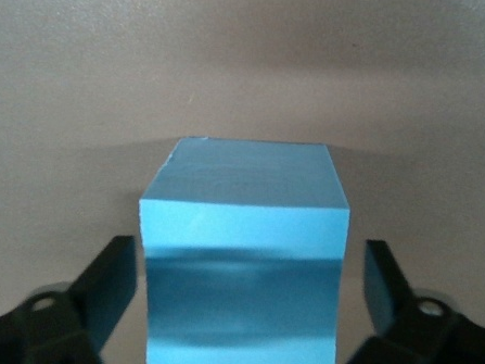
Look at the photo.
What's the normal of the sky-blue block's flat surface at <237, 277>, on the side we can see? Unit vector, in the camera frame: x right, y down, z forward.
x=-0.04, y=0.39, z=-0.92
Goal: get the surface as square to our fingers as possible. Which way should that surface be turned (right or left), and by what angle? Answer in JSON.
{"turn": "left", "degrees": 2}
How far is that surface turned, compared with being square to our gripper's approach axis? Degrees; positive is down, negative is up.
8
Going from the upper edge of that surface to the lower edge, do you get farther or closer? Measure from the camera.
Farther
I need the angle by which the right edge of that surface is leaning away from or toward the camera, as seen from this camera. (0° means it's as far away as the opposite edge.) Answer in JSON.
{"direction": "toward", "degrees": 3}
